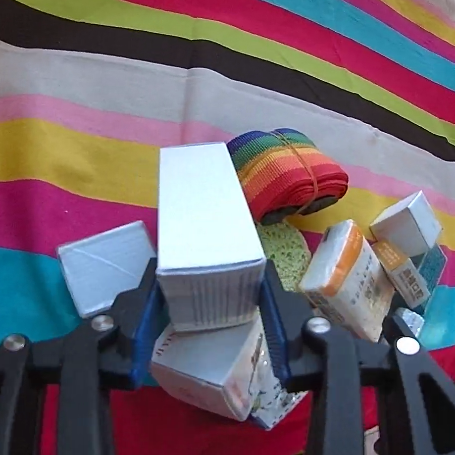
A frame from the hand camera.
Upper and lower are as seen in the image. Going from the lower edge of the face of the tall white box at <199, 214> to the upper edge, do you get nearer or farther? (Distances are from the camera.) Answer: Farther.
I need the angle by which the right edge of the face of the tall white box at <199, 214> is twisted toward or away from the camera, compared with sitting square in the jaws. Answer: 3 degrees toward.
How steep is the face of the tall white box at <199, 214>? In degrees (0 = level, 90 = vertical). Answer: 32 degrees.
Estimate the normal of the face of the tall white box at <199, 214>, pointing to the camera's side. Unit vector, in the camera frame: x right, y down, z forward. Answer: [0.00, -0.70, -0.71]
